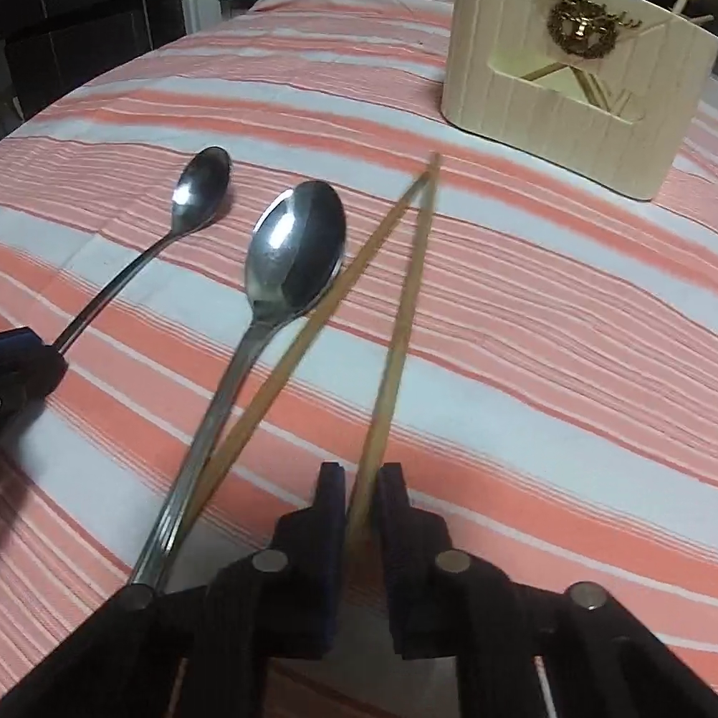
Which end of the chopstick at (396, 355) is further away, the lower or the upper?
Upper.
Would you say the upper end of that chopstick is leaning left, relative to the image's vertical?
No.
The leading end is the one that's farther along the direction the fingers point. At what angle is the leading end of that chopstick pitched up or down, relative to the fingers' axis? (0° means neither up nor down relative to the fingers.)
Up by 40°.
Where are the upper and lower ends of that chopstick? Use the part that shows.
(437, 157) and (349, 552)
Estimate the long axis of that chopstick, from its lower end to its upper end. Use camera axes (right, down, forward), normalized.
x=0.23, y=-0.80, z=0.55
